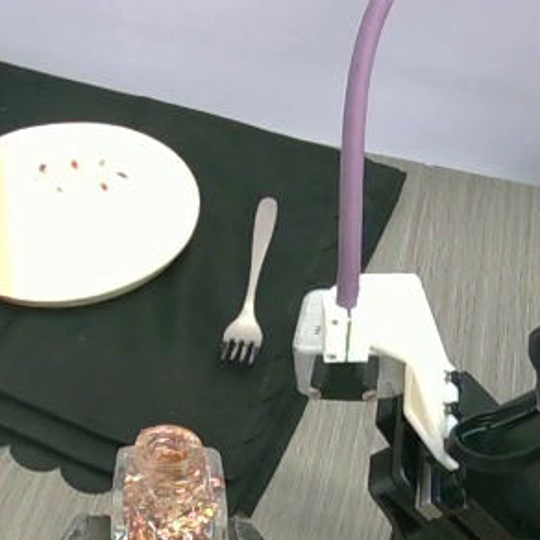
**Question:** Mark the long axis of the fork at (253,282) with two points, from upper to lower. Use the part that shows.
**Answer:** (269,198) and (238,362)

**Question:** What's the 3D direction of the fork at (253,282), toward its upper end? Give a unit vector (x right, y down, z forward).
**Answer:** [0.11, -0.67, 0.74]

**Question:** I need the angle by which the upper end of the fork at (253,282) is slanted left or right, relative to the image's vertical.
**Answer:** Right by 11 degrees.

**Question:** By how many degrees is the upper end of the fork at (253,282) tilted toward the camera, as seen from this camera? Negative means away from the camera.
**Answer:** -47

